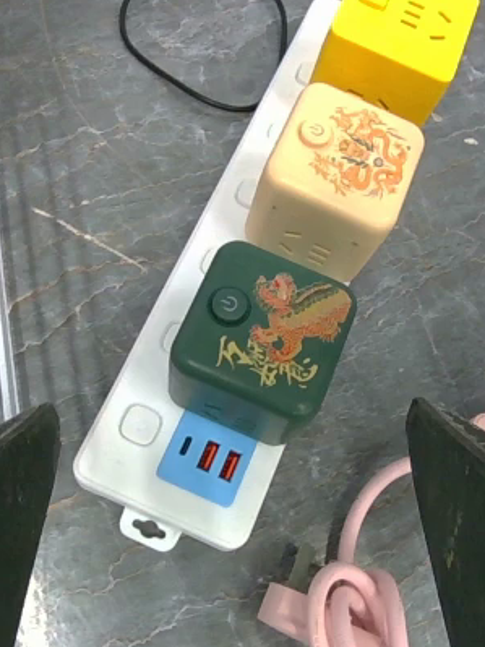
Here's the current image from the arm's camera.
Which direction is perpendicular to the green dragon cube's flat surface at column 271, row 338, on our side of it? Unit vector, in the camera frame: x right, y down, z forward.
x=0.11, y=-0.35, z=-0.93
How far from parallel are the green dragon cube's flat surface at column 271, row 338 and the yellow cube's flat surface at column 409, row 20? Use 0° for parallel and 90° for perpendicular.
3°
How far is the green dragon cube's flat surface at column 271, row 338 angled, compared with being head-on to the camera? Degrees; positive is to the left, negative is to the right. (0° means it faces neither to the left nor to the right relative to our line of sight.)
-9
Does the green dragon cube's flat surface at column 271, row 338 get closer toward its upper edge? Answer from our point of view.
no
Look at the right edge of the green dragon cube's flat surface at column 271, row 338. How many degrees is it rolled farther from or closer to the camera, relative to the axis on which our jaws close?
6° farther
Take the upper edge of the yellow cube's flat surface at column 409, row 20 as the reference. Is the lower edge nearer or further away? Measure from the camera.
nearer
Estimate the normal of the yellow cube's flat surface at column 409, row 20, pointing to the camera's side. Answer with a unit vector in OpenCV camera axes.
x=0.16, y=-0.32, z=-0.93
